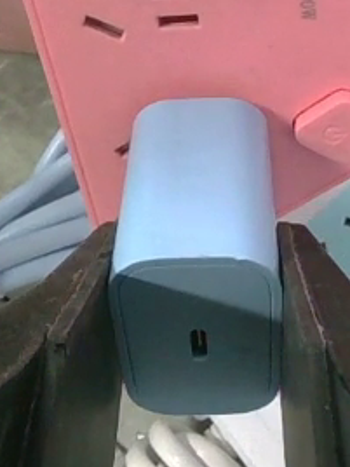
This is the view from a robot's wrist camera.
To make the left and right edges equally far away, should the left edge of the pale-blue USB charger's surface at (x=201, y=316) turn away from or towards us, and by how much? Turn it towards us by 3 deg
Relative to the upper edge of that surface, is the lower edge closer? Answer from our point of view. No
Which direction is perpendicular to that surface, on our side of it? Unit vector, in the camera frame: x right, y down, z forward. [-0.07, 0.61, -0.79]
